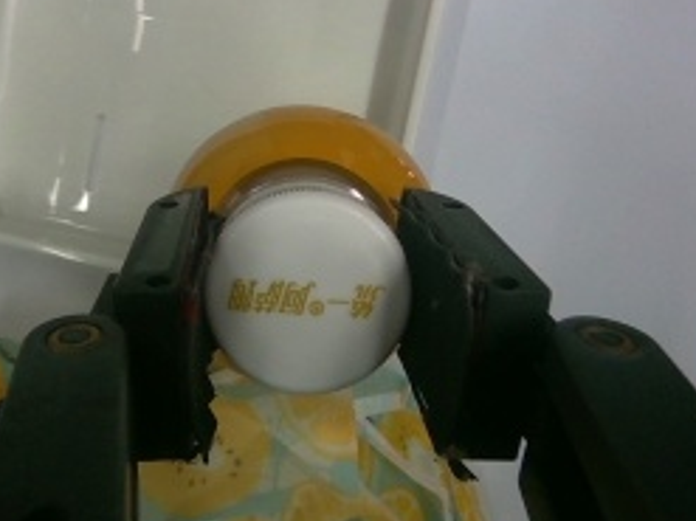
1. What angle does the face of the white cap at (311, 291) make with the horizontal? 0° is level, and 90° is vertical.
3°
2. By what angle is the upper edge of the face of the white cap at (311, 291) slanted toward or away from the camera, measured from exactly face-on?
toward by 15°
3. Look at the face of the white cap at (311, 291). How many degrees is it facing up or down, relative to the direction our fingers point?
up by 9°
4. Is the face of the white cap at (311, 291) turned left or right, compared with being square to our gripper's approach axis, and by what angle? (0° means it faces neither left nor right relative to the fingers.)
left by 3°
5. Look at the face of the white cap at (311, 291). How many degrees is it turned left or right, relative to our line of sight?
right by 3°
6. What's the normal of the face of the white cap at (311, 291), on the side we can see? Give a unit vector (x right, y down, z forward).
(0.11, 0.21, -0.97)
